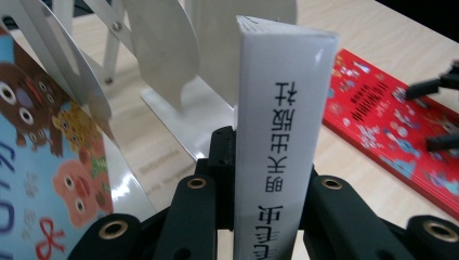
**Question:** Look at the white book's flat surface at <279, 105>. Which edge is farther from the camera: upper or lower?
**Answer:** the lower edge

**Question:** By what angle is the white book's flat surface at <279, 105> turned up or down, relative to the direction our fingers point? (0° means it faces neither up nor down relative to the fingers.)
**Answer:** down by 10°

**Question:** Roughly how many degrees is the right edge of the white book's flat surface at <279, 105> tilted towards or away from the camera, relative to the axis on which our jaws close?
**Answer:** away from the camera by 1°

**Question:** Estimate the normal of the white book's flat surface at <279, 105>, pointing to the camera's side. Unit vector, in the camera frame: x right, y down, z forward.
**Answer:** [0.01, 0.46, -0.89]

